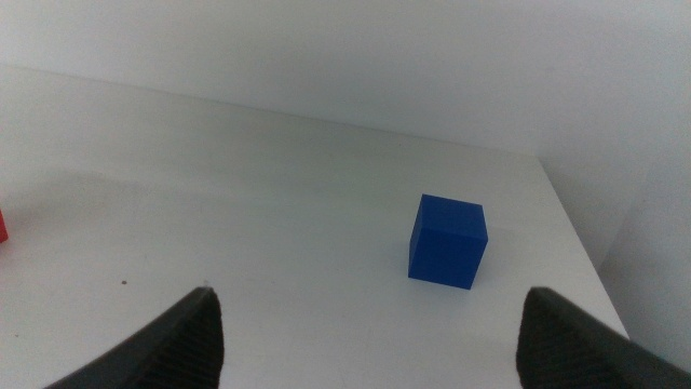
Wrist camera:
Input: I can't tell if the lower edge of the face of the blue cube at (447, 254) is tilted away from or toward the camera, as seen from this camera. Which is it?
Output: away
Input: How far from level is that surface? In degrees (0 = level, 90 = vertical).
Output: 86 degrees
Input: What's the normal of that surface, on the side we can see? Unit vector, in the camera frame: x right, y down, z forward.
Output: [-0.12, 0.55, -0.82]
